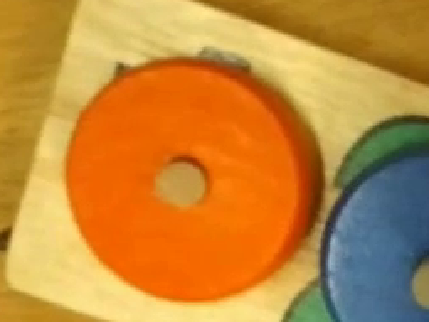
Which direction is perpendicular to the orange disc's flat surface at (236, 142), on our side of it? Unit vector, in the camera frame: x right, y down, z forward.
[-0.18, -0.01, -0.98]
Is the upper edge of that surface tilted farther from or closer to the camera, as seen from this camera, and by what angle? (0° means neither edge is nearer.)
farther by 1 degree
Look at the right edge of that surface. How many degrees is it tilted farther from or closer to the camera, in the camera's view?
closer by 10 degrees
